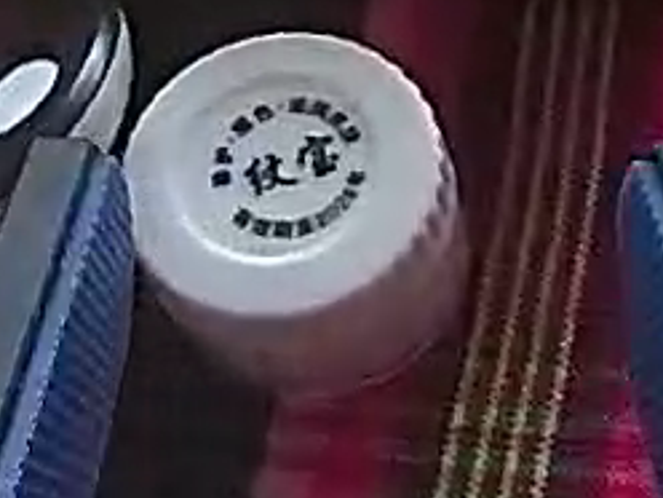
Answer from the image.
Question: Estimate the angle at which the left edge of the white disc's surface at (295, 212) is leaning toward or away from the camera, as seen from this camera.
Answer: 11 degrees away.

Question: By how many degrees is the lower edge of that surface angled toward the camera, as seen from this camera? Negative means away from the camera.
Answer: 26

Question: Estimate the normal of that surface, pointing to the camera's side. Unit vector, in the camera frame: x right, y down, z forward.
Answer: [-0.16, -0.41, -0.90]

